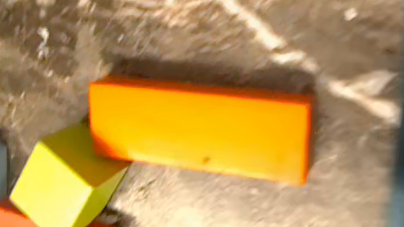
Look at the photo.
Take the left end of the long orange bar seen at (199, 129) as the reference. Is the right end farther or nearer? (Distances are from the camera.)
nearer
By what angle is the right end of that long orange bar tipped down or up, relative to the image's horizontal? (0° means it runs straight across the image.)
7 deg down
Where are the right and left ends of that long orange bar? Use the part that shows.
(311, 142) and (86, 116)
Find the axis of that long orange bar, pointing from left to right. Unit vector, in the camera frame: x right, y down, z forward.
x=0.94, y=0.09, z=-0.33
